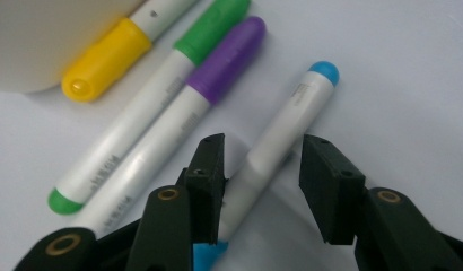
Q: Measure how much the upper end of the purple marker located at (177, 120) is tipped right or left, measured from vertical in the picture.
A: 39° right
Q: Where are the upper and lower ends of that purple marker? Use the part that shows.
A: (261, 19) and (85, 233)
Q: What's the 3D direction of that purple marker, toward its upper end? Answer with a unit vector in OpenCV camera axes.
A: [0.61, -0.78, 0.10]
